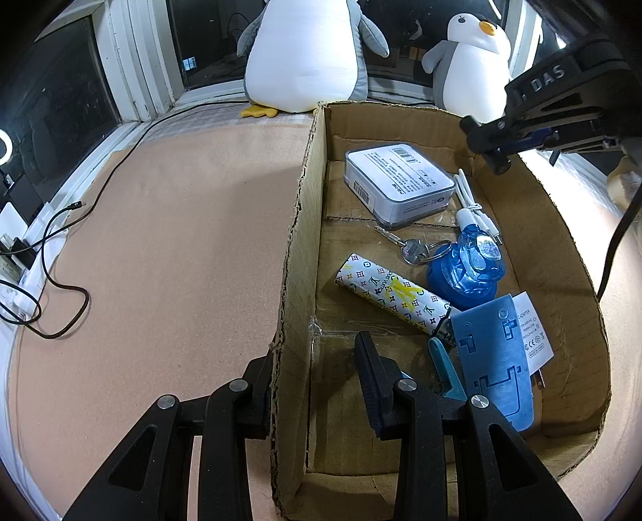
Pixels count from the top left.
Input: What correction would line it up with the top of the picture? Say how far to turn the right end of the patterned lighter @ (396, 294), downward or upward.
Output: turn it 30° up
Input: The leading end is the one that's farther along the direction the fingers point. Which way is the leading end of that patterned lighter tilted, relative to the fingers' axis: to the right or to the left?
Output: left
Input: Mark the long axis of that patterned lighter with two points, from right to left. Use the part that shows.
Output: (450, 325) and (342, 263)
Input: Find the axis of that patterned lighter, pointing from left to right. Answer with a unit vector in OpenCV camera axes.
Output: x=0.80, y=0.46, z=-0.39
